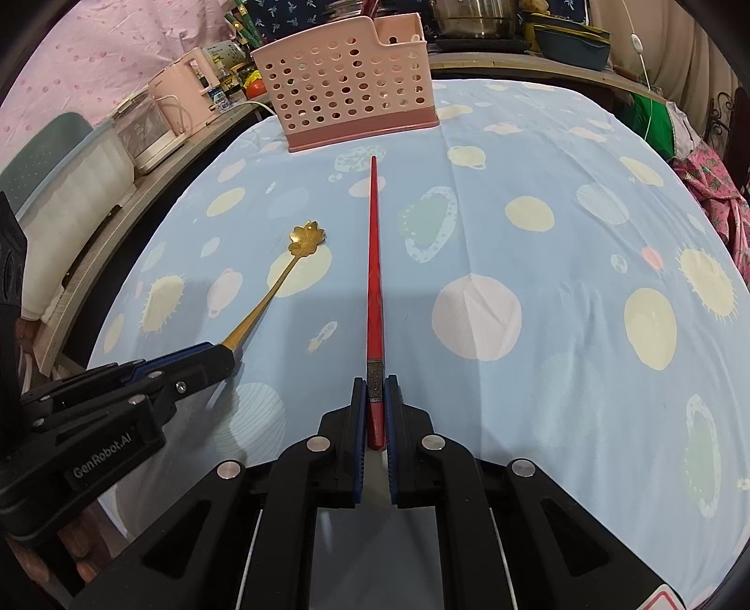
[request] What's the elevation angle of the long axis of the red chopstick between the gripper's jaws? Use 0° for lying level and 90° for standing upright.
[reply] 2°
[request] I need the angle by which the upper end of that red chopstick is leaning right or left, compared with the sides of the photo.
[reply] 1° left
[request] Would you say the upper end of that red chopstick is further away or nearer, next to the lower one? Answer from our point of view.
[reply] further away
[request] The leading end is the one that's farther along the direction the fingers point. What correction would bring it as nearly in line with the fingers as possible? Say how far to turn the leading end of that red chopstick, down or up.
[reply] turn it 40° down
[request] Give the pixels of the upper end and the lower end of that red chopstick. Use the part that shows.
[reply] (x=373, y=156) and (x=376, y=451)
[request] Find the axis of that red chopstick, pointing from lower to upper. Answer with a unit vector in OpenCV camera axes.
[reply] x=-0.01, y=-0.80, z=0.60
